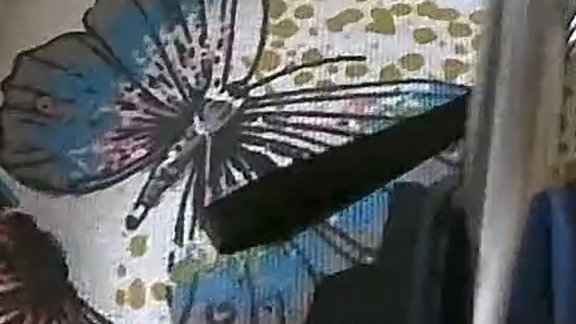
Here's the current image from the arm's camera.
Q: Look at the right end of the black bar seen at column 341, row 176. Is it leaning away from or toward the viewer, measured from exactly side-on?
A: Away from the viewer
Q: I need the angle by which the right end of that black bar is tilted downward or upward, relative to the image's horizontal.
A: 26° upward
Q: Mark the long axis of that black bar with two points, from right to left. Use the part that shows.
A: column 474, row 109 and column 208, row 240
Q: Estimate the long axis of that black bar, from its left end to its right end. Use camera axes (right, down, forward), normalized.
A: [0.89, -0.42, 0.17]
